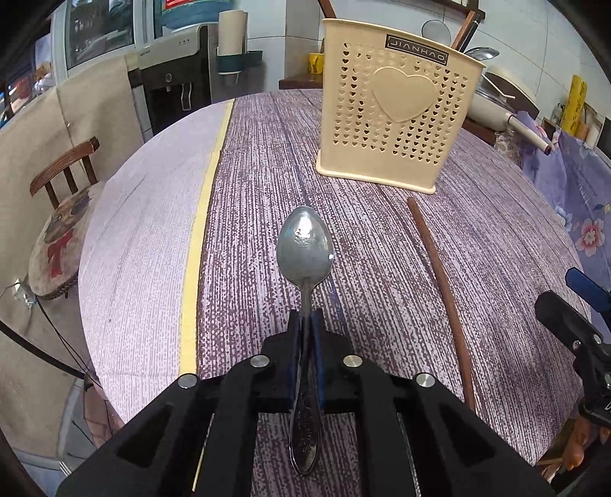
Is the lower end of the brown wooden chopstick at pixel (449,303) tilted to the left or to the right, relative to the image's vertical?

right

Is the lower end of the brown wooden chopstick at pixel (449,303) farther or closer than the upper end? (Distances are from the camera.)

closer

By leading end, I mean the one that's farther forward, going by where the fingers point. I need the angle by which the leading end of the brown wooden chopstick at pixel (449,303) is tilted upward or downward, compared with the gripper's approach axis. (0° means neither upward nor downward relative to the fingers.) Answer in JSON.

{"direction": "up", "degrees": 37}

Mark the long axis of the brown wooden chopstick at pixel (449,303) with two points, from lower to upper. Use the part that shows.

(471,413) and (408,197)

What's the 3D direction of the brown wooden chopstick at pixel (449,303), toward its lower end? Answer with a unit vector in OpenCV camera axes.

[0.00, 0.77, -0.63]

